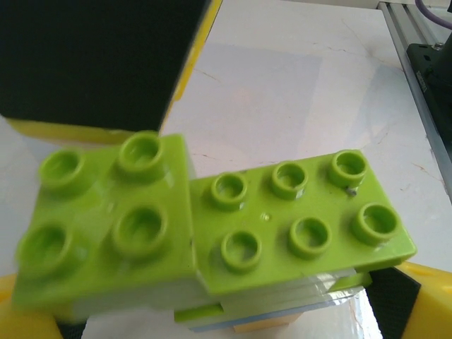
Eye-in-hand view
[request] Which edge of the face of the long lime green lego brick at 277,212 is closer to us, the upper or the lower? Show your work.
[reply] Normal (right, down, forward): (-0.04, -0.50, -0.87)
Result: lower
